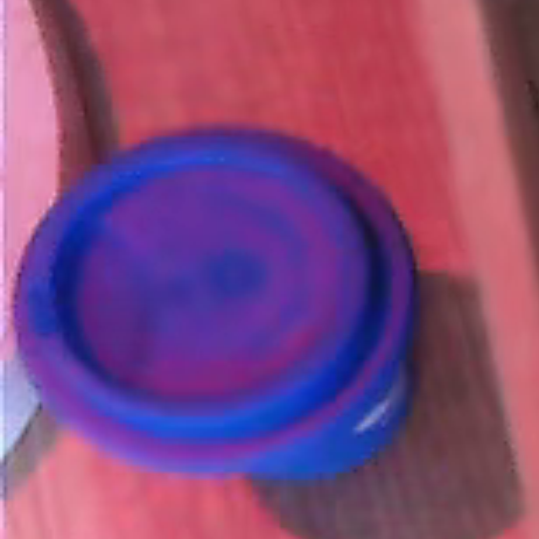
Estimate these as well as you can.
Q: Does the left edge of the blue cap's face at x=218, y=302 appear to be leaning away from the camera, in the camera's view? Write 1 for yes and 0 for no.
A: 1
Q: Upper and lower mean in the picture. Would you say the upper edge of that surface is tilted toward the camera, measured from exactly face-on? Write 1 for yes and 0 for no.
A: 0
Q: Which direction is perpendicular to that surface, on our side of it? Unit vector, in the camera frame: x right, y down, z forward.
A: (-0.22, -0.27, -0.94)
